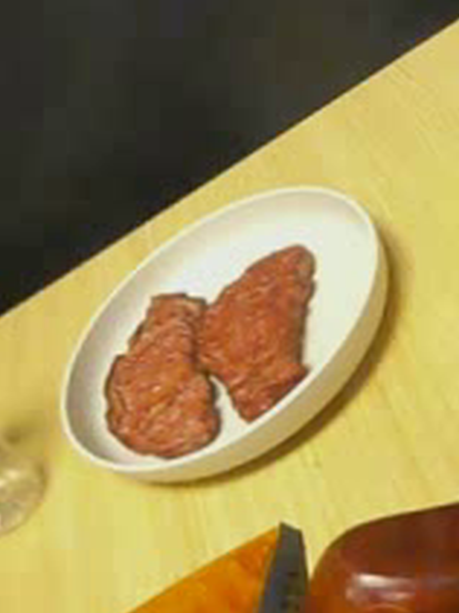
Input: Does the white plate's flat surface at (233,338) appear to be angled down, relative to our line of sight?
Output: nope
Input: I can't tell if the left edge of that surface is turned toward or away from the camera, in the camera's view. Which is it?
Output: away from the camera
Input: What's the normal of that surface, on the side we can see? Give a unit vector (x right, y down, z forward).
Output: (-0.58, -0.62, -0.52)
